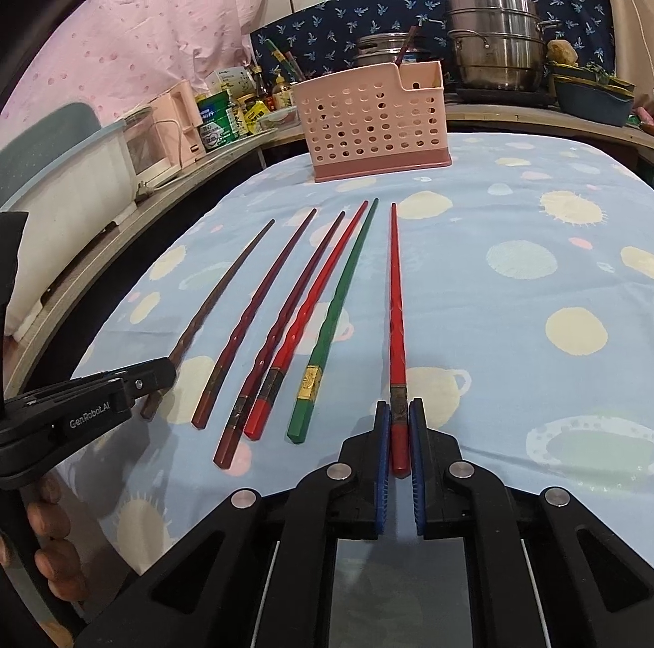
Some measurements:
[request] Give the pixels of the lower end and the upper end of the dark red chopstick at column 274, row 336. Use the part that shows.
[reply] column 220, row 467 and column 343, row 212
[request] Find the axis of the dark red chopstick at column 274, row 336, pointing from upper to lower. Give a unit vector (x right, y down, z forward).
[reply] [-0.28, 0.72, -0.63]
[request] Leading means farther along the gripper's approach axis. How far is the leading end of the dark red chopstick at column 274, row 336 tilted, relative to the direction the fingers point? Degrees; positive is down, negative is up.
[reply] -34
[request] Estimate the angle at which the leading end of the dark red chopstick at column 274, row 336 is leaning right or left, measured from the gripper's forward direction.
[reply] right by 9°
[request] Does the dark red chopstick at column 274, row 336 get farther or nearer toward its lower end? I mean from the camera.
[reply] nearer
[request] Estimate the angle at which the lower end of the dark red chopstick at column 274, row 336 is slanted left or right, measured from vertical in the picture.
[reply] left by 26°
